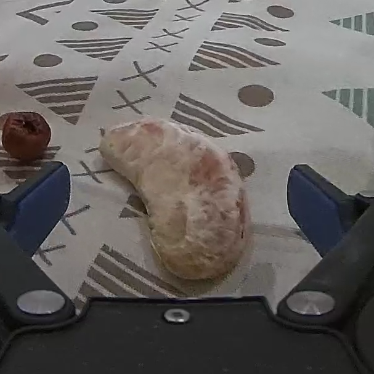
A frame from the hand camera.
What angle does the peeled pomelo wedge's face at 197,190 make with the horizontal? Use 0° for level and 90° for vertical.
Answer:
16 degrees
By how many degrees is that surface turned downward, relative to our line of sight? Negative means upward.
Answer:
-30
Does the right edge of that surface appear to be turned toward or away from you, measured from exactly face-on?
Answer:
toward
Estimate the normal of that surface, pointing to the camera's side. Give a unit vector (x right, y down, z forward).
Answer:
[-0.31, -0.48, -0.82]
